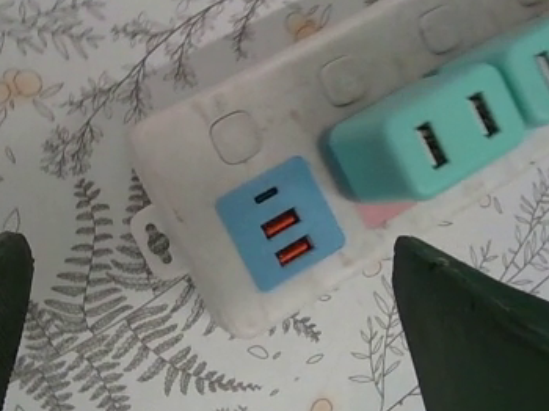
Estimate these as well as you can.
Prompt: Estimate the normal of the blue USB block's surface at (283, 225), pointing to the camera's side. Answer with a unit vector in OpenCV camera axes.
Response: x=0.30, y=-0.01, z=-0.95

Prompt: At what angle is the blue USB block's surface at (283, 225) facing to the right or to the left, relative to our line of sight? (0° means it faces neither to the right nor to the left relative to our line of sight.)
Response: 18° right

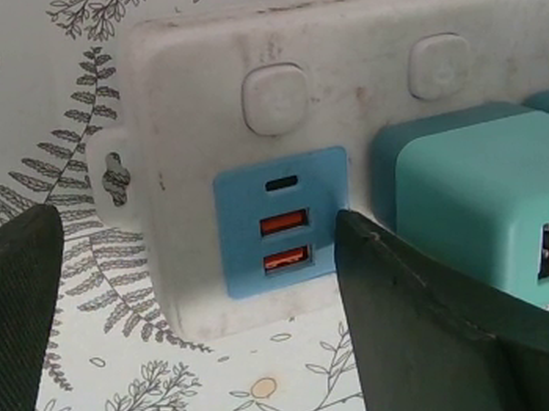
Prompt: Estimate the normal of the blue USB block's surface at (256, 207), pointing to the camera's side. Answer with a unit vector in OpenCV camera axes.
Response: x=0.36, y=0.37, z=-0.85

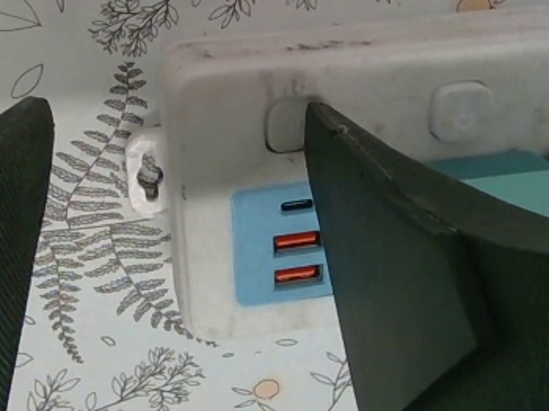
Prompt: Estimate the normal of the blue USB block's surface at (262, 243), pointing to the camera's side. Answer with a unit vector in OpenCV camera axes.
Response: x=0.23, y=0.48, z=-0.84

